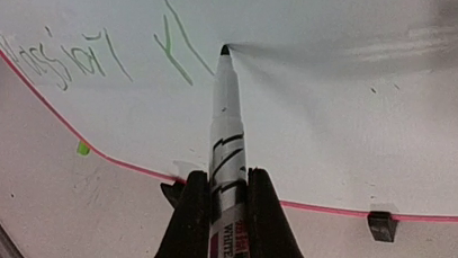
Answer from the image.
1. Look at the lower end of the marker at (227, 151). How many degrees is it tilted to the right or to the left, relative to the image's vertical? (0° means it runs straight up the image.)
1 deg to the right.
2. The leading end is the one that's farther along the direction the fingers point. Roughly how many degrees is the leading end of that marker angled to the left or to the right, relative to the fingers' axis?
1 deg to the left.
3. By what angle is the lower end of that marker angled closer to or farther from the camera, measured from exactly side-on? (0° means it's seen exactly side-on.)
49 deg closer to the camera.
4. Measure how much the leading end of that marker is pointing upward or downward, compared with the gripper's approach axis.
5 deg downward.
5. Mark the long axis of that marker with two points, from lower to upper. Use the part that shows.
(229, 257) and (225, 45)
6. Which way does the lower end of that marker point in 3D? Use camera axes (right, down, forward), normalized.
x=0.01, y=0.67, z=-0.74
